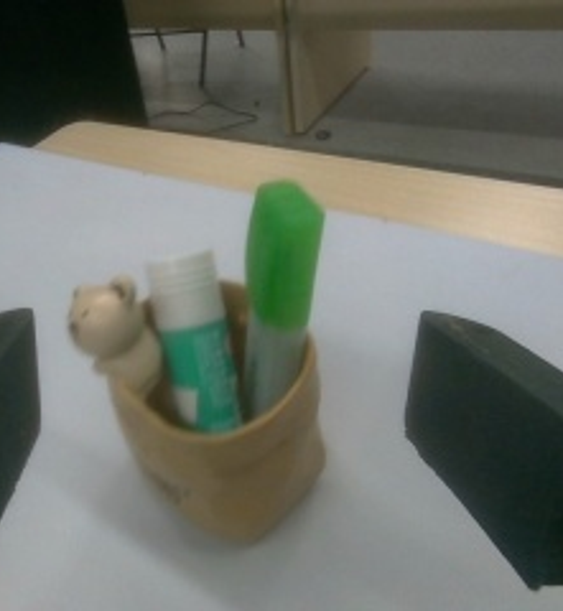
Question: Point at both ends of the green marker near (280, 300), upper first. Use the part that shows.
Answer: (292, 181) and (267, 418)

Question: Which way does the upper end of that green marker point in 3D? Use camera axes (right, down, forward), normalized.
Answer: x=0.09, y=-0.81, z=-0.58

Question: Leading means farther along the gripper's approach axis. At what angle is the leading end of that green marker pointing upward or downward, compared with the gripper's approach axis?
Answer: 71 degrees downward.

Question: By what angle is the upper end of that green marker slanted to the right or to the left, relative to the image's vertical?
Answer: 6 degrees to the right.

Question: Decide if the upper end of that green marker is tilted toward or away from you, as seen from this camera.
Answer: Toward me.

